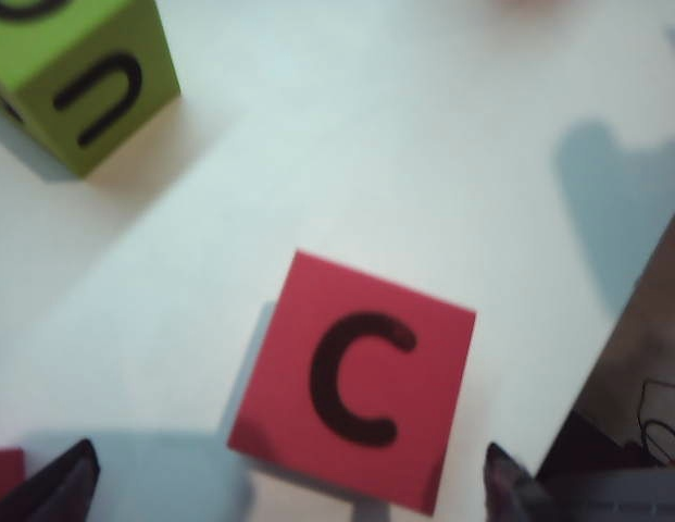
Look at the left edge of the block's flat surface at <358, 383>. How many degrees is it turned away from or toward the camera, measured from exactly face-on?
Toward by 10 degrees
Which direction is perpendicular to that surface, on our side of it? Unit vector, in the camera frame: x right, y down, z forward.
x=0.13, y=-0.31, z=-0.94
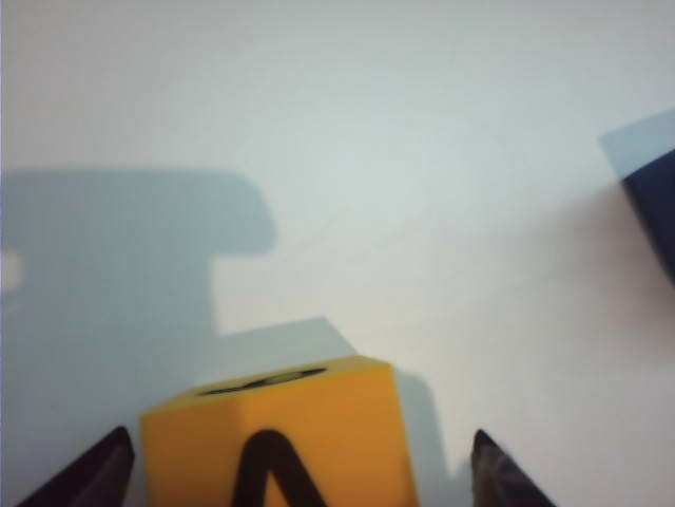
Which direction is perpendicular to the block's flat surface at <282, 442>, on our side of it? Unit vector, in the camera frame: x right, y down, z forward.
x=0.09, y=-0.20, z=-0.98
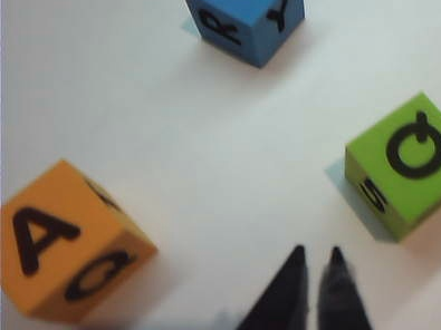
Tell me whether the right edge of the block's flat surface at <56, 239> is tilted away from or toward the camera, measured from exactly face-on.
Toward
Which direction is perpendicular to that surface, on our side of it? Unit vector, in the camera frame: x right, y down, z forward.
x=-0.18, y=-0.33, z=-0.93
